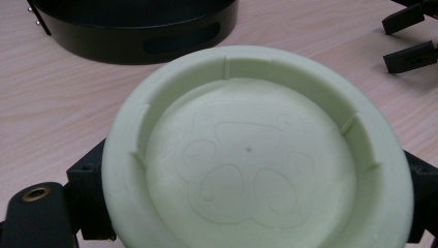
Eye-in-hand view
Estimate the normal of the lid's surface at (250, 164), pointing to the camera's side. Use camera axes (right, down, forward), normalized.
(0.02, -0.53, -0.85)
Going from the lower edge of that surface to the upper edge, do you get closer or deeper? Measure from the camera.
deeper
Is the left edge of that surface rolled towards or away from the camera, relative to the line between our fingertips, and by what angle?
1 degree towards the camera
